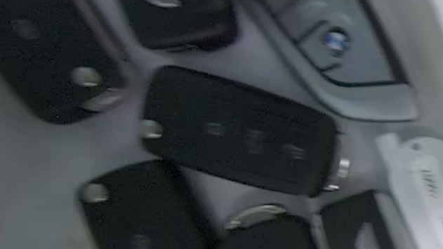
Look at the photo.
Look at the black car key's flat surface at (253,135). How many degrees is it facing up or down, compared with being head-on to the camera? 6° up
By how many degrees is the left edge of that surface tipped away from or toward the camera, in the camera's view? 27° away
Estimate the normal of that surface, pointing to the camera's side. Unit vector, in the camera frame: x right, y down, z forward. [-0.48, -0.11, -0.87]
